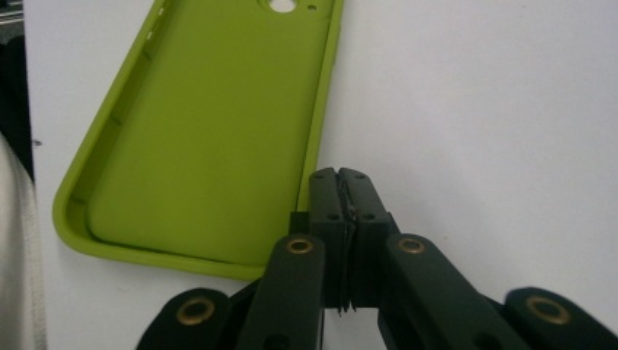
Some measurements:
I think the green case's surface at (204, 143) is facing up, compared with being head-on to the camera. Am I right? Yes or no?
Yes
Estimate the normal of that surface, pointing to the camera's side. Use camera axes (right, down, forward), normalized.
[0.04, -0.38, -0.92]
